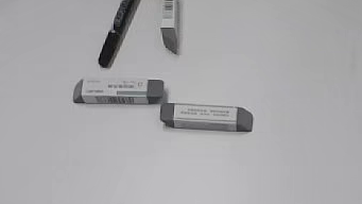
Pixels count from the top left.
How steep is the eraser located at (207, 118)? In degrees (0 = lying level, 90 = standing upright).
1°.
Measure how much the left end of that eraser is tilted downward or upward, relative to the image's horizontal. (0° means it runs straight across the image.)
4° up.
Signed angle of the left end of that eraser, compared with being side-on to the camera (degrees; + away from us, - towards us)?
6
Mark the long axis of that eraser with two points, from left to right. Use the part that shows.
(160, 114) and (252, 121)
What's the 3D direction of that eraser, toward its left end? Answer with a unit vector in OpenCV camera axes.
x=-0.99, y=-0.05, z=0.15
